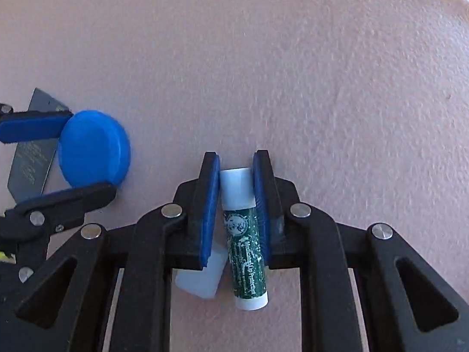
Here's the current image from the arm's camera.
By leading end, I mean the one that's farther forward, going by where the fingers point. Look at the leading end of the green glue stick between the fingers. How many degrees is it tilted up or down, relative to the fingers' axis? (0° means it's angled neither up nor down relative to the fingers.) Up by 55°.
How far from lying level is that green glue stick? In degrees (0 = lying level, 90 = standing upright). 1°.
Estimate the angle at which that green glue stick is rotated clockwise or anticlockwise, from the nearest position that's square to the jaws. Anticlockwise by 8°.
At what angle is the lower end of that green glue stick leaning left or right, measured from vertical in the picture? Right by 7°.
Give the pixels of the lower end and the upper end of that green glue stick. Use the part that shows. x=252, y=310 and x=235, y=168
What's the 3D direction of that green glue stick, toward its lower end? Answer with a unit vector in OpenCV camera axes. x=0.11, y=0.99, z=-0.04
